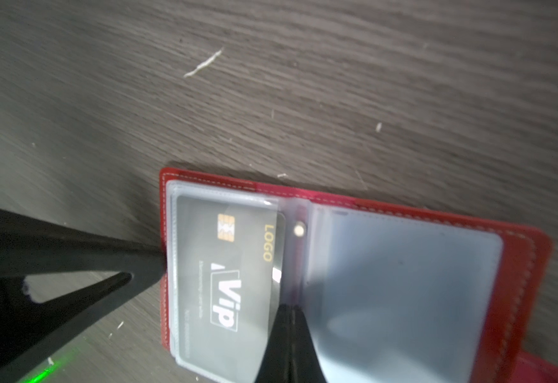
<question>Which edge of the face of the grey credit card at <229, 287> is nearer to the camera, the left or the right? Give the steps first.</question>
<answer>Normal (right, down, forward): [-0.38, 0.12, -0.92]
Result: right</answer>
